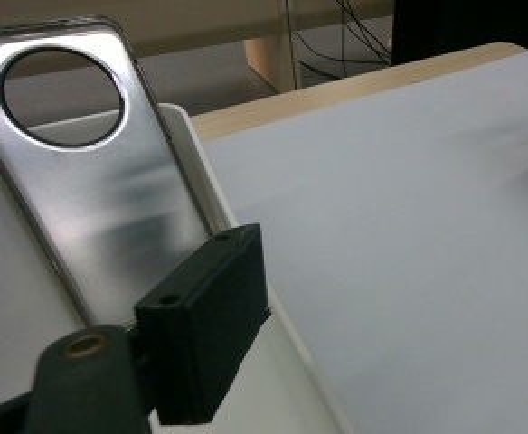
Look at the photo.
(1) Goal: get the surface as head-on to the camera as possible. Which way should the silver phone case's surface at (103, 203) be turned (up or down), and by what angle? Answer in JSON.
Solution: {"turn": "up", "degrees": 2}
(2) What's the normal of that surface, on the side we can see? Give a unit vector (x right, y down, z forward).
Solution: x=0.26, y=0.06, z=-0.96
